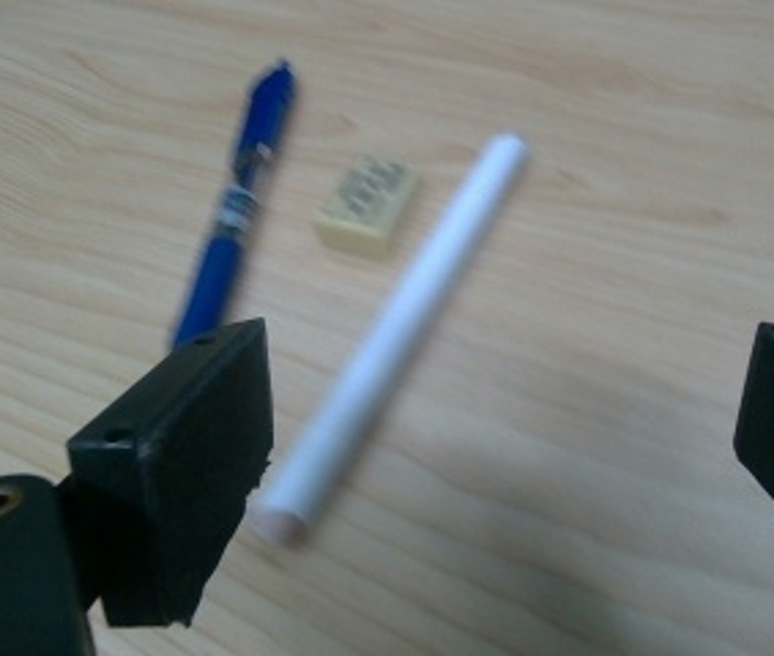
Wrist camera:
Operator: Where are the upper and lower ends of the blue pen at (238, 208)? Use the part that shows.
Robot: (285, 61) and (192, 351)
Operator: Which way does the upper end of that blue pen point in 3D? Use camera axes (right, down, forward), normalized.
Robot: [0.09, -0.83, 0.54]
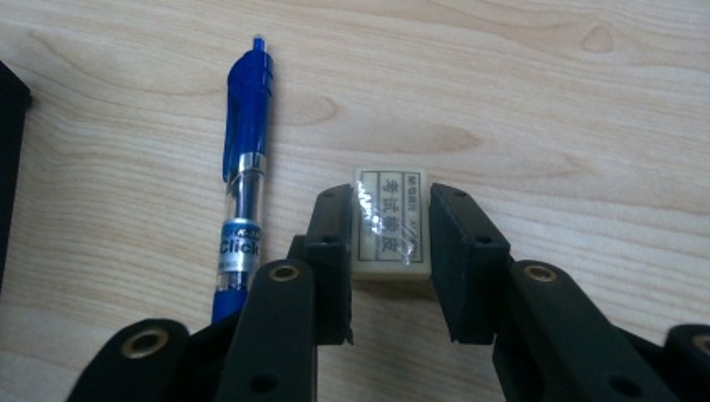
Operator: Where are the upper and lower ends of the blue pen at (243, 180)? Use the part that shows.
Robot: (253, 35) and (234, 322)
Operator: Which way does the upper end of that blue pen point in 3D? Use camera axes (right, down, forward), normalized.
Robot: [-0.06, -0.92, 0.39]
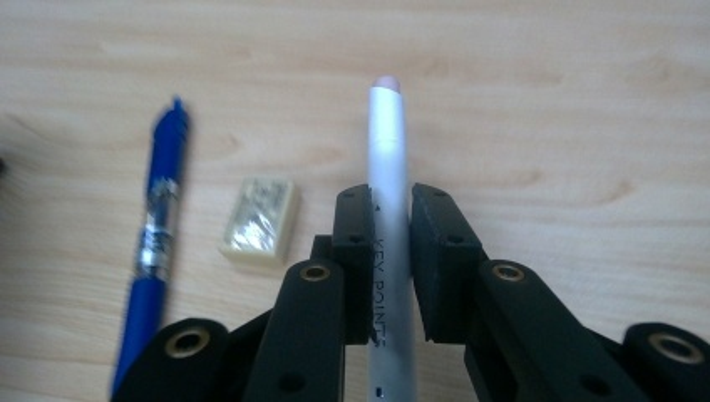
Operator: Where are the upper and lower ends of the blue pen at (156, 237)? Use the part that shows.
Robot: (177, 99) and (133, 391)
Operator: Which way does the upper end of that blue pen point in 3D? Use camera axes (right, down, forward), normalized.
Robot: [-0.14, -0.85, 0.51]
